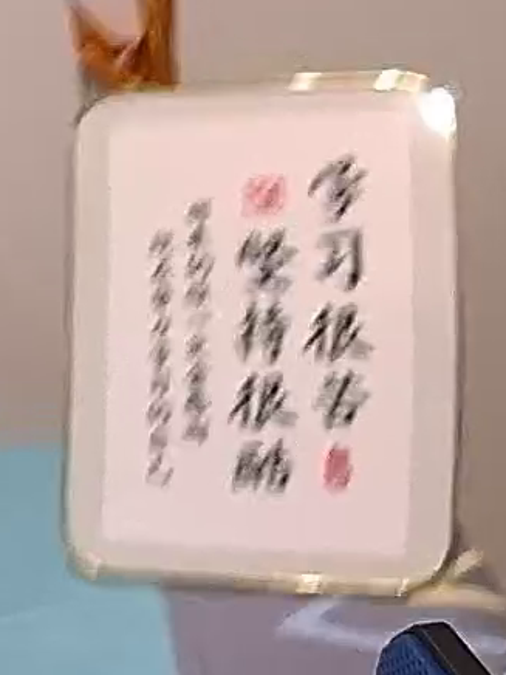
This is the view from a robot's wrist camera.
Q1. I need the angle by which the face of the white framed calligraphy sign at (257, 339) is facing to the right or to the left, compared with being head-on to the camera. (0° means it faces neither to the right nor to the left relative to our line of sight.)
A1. 7 degrees to the left

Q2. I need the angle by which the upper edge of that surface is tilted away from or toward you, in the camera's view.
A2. 3 degrees away from me

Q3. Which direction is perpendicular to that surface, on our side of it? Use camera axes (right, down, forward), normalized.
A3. [-0.13, -0.05, -0.99]

